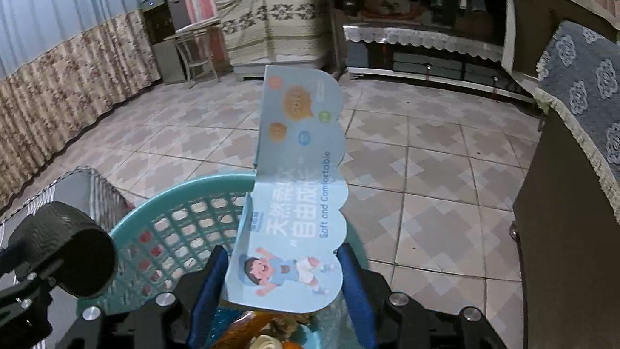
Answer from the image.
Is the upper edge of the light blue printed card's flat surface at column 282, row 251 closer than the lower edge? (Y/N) N
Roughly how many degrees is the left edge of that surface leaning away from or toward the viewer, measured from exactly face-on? 4 deg toward the viewer.
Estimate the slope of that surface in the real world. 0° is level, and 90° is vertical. 12 deg.
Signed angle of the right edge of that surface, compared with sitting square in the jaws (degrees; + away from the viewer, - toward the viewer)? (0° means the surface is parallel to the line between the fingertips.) 3
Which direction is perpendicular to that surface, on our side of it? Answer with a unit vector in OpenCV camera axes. x=0.12, y=-0.77, z=-0.62
